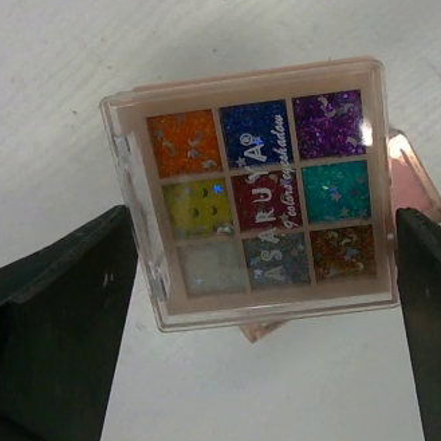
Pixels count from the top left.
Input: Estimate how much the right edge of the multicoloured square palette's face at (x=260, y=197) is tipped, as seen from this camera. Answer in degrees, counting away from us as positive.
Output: -1
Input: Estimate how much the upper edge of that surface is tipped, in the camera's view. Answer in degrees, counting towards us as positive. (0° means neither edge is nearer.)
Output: 23
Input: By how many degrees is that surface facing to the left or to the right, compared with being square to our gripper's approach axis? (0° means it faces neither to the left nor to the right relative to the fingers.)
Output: right by 2 degrees
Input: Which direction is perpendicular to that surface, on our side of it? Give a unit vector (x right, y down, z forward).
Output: [-0.09, 0.43, -0.90]
